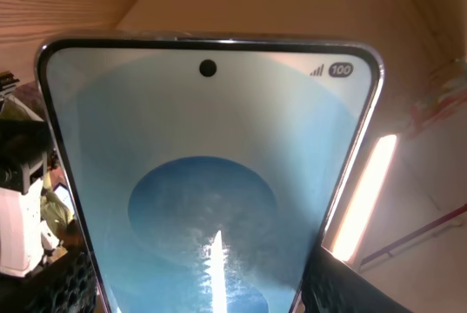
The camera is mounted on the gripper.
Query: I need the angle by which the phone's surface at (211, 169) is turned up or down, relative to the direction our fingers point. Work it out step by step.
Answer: Normal (right, down, forward): x=0.08, y=0.50, z=-0.86
Fingers: x=-0.10, y=-0.44, z=0.89
Result: Down by 4°
